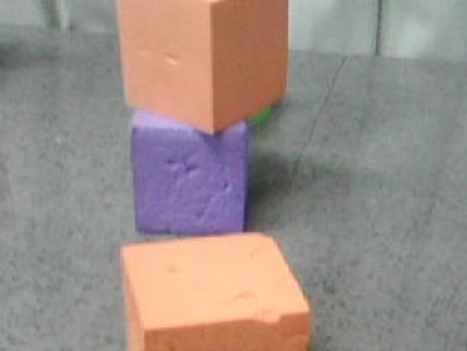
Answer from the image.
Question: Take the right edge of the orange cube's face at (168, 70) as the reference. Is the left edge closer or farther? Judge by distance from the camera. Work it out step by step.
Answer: Normal (right, down, forward): (-0.63, 0.34, -0.69)
Result: Farther.

